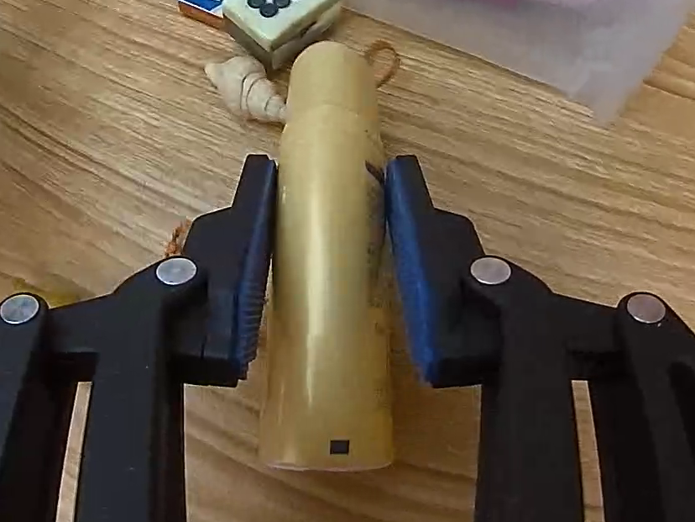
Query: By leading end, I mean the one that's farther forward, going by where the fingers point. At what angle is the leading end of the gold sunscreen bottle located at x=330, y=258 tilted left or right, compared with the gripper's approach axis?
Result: 2 degrees right
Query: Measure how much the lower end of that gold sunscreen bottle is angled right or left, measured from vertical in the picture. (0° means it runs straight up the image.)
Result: 2 degrees left
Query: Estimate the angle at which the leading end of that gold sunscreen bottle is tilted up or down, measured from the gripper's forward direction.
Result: 33 degrees up
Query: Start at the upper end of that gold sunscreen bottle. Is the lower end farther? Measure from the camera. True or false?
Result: False
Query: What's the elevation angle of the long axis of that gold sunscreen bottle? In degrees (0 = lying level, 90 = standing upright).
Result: 3 degrees
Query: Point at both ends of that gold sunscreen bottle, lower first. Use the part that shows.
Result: x=323, y=469 and x=335, y=42
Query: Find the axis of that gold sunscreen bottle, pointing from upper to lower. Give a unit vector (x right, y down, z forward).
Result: [-0.01, 0.95, -0.32]
